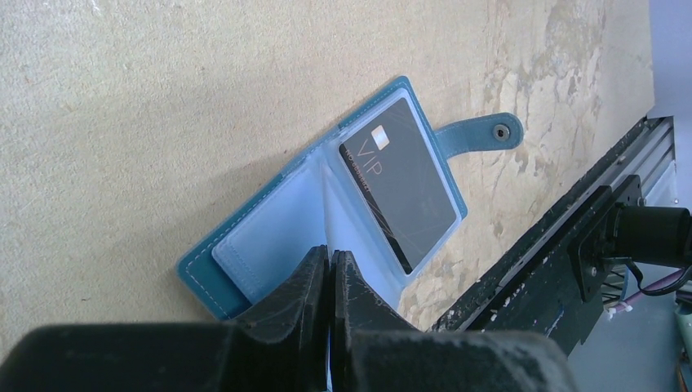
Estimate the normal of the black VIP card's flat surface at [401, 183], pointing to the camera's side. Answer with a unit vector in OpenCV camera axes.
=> x=0.56, y=0.01, z=-0.83
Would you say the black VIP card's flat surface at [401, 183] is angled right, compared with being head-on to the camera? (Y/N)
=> Y
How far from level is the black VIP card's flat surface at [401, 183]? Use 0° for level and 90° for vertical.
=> 1°
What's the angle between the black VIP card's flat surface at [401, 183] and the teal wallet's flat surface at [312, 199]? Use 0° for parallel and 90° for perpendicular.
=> 2°
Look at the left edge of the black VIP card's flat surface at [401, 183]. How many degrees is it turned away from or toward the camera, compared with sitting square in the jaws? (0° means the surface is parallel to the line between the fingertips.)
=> 35° toward
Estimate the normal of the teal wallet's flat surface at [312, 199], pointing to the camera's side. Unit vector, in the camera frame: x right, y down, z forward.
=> x=0.60, y=0.01, z=-0.80
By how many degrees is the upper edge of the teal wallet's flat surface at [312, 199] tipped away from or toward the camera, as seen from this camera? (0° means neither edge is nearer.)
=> 1° toward
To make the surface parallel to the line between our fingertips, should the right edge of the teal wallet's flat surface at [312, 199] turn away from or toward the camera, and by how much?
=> turn it 37° toward the camera
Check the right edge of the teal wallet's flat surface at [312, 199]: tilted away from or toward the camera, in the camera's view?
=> away
